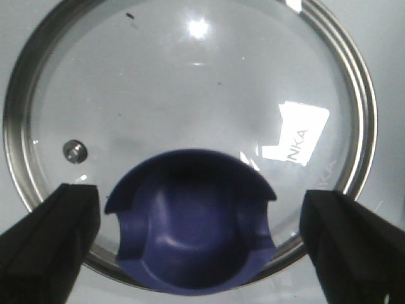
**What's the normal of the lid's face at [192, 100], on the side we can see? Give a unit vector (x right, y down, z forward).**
(0.05, 0.43, -0.90)

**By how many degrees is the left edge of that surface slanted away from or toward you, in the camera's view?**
toward me by 1 degree

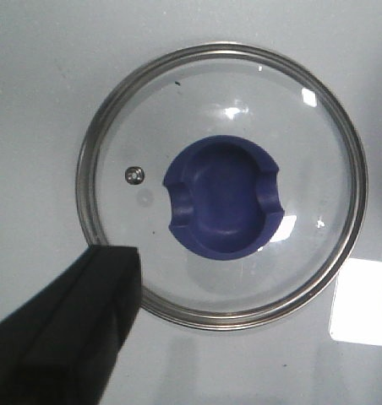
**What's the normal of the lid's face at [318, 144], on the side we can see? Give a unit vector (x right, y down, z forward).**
(-0.09, 0.09, -0.99)

